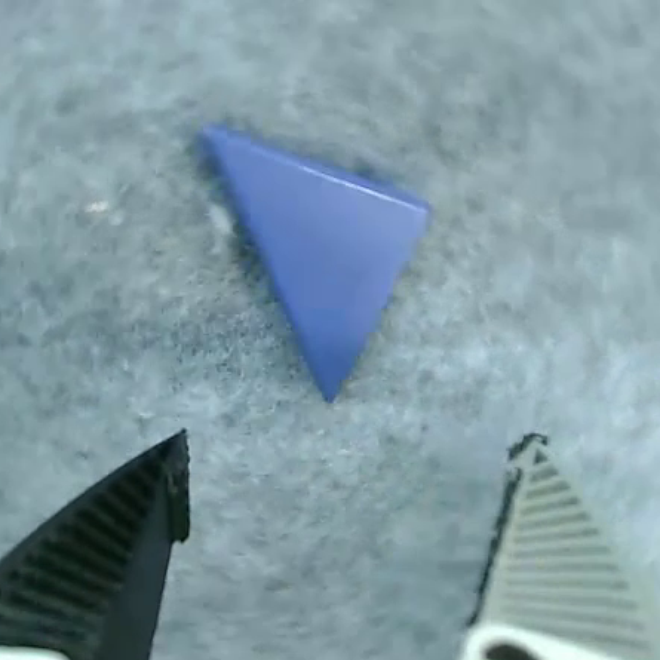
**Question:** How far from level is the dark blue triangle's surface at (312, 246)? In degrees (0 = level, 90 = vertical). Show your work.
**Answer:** Normal (right, down, forward): x=0.13, y=0.35, z=-0.93
Up: x=0.07, y=0.33, z=-0.94
Result: 3 degrees.

